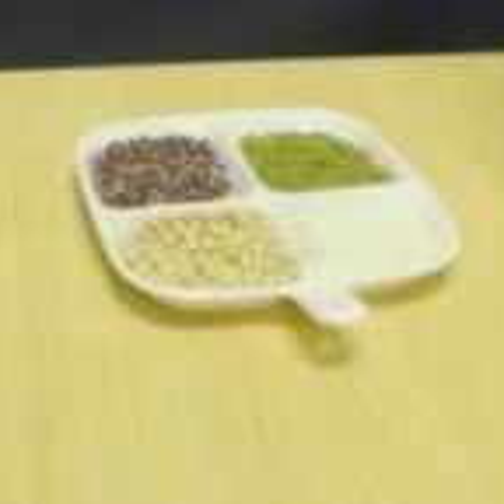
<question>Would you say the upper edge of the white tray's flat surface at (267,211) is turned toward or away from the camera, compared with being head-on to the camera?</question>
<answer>Away</answer>
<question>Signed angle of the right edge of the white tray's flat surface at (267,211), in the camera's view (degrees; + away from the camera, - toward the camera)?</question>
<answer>8</answer>
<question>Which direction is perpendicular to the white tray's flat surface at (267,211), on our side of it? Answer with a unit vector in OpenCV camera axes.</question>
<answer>x=0.07, y=-0.82, z=-0.57</answer>
